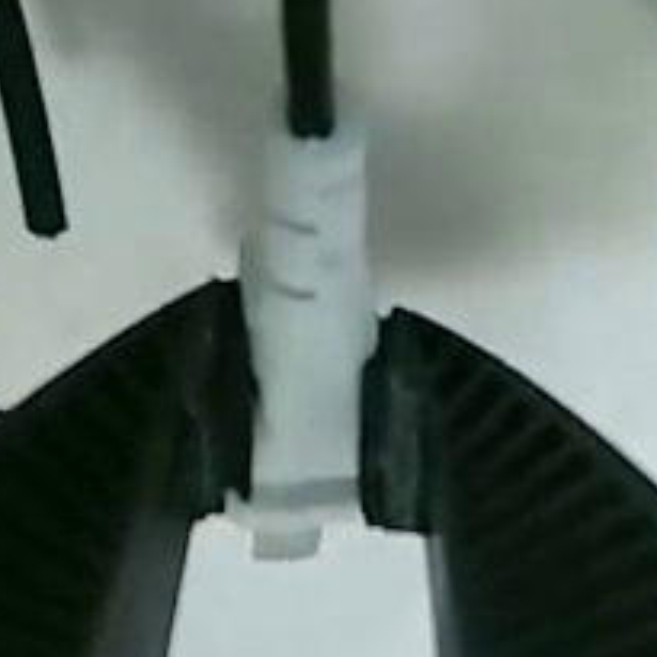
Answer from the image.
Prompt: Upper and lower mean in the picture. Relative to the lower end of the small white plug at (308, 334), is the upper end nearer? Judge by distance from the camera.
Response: yes

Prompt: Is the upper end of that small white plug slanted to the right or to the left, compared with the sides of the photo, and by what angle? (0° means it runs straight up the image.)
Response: 1 deg right

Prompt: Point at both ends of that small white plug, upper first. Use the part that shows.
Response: (313, 121) and (304, 558)

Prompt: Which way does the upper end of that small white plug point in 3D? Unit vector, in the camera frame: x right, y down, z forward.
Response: (0.02, -0.93, -0.36)

